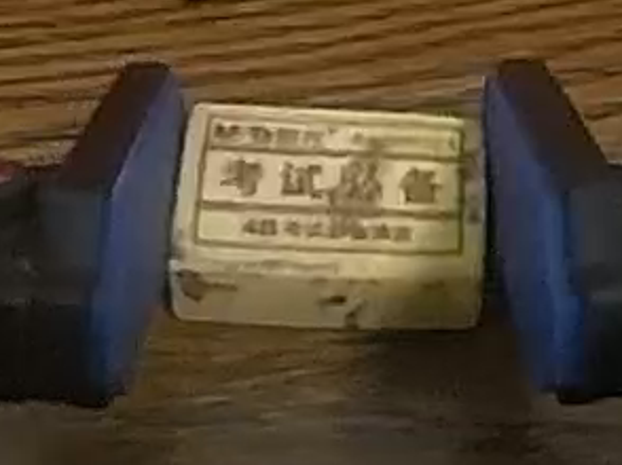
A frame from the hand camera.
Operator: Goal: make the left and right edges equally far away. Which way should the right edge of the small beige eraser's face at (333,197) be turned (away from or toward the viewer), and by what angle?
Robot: turn it 3° toward the viewer
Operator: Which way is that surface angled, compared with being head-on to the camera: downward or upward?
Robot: up
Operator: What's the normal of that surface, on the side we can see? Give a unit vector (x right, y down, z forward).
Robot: (0.04, -0.58, -0.82)
